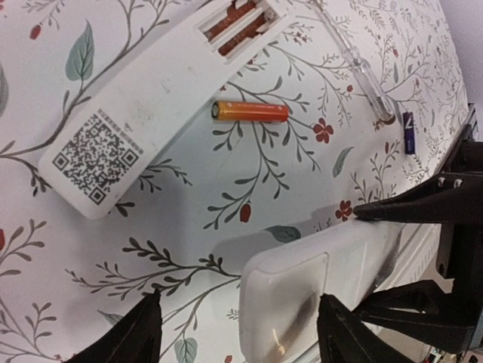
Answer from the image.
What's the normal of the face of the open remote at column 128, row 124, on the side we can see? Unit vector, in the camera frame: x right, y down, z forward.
x=0.47, y=0.09, z=-0.88
